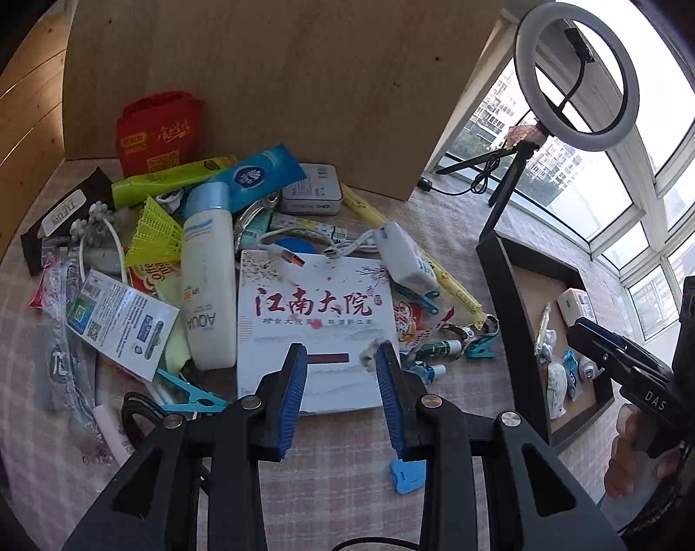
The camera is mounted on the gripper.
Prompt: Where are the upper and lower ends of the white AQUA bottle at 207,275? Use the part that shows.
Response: 208,181 and 217,368

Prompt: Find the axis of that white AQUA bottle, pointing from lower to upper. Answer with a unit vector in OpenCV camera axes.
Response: x=-0.20, y=-0.95, z=0.25

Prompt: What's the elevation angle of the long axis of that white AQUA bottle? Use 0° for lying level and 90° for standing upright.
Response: 13°

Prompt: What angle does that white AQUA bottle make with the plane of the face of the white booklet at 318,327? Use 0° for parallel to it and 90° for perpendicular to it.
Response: 6°

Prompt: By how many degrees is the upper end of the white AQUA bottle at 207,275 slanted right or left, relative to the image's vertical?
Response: left by 3°

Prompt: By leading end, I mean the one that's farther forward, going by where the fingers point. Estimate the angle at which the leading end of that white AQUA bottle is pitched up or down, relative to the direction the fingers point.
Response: up by 61°

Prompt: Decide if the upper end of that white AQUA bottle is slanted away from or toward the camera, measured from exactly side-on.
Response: away

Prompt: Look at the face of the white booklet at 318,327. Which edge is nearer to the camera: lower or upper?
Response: lower

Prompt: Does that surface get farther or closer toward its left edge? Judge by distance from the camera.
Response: closer

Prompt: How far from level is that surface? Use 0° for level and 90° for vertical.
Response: 7°

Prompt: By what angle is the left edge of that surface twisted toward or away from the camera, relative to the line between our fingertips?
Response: toward by 19°

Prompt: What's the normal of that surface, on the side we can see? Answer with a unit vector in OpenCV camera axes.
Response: x=0.35, y=-0.40, z=-0.85

